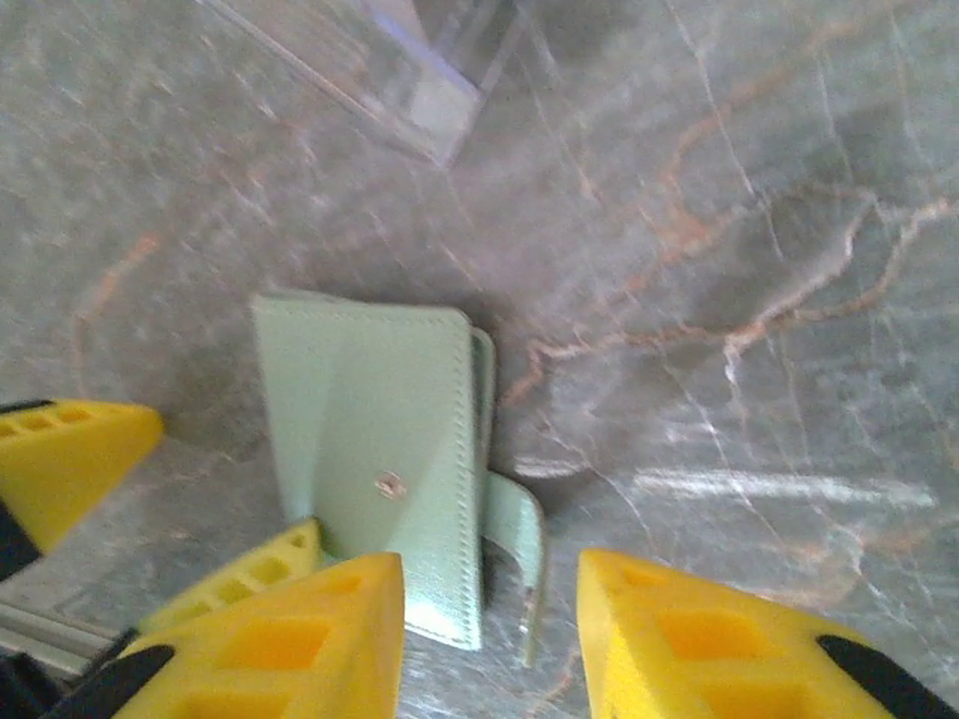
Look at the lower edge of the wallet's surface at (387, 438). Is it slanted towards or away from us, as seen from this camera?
away
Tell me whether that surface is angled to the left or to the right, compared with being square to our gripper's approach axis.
left
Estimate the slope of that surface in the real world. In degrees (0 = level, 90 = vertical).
1°
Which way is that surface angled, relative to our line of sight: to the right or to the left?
left
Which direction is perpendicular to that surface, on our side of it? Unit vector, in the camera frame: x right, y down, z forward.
(-0.47, 0.24, -0.85)
